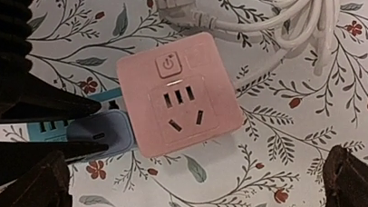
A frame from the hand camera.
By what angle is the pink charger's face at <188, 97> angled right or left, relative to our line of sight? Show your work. Normal (right, down, forward): x=-0.05, y=-0.12, z=-0.99
Result: Left by 2 degrees
